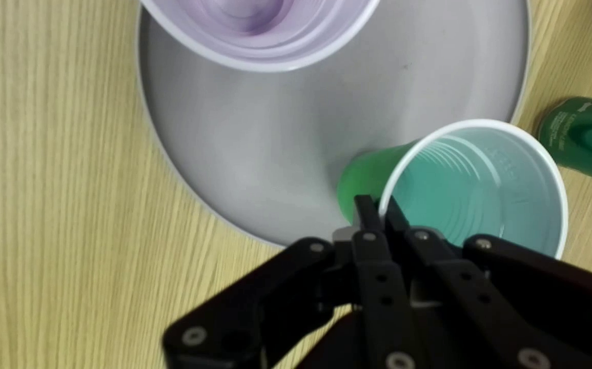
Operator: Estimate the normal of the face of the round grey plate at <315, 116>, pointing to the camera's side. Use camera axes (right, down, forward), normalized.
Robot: x=0.19, y=0.32, z=-0.93
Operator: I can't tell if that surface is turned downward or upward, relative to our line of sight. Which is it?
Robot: Down.
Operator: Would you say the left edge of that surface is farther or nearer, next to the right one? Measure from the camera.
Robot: Nearer.
